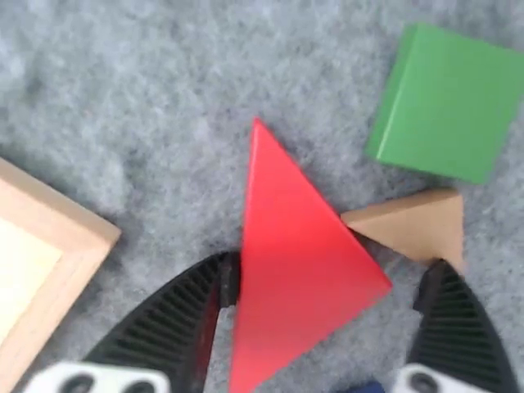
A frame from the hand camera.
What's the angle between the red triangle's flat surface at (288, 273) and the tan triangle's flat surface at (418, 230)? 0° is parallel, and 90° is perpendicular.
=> 3°.
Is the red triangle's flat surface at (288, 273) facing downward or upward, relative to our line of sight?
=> Down.
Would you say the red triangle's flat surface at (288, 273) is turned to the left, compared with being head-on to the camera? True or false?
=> False.
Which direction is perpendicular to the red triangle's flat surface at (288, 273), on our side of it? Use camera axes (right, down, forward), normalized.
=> [0.09, 0.37, -0.92]
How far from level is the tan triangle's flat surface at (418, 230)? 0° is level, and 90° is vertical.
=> 1°.
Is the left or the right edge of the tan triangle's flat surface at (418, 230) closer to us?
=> Left.
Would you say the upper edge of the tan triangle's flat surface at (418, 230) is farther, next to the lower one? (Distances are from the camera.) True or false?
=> False.
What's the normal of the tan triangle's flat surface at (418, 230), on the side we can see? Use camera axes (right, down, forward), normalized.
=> [0.12, 0.34, -0.93]
